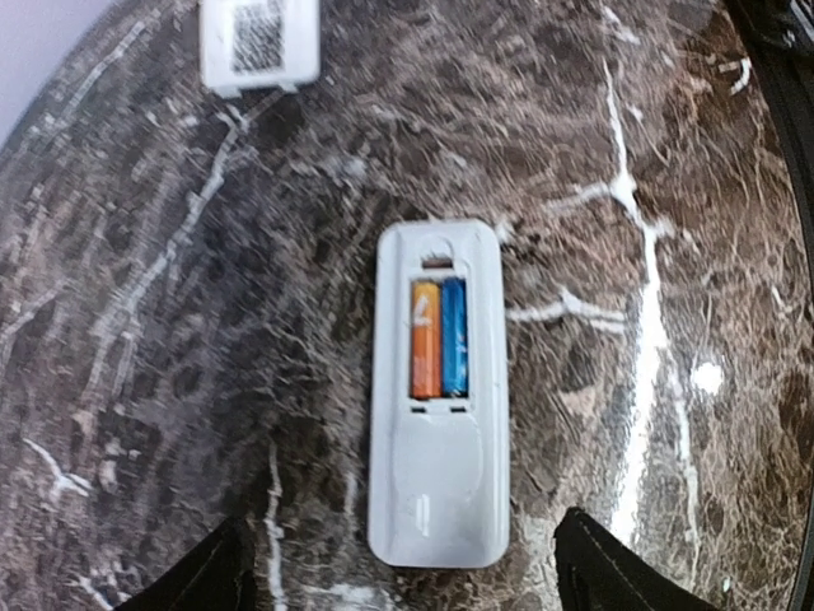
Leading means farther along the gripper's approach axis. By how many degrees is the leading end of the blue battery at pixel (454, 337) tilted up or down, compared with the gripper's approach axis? up by 47°
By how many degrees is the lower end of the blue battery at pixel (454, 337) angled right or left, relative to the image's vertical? right by 2°
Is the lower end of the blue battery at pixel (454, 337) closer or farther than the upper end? closer
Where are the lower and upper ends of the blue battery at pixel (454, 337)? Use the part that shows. (456, 396) and (451, 279)
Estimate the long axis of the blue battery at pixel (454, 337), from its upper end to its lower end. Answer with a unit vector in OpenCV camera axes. x=0.01, y=0.94, z=-0.34
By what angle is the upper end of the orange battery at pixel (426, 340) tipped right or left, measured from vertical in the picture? left by 1°
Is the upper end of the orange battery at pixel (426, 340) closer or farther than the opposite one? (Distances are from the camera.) farther
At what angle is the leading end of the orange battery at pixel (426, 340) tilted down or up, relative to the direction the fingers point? up by 47°
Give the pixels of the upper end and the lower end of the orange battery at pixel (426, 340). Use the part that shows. (425, 283) and (427, 397)
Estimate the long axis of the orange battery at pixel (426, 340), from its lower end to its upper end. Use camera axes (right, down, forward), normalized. x=-0.01, y=-0.94, z=0.34
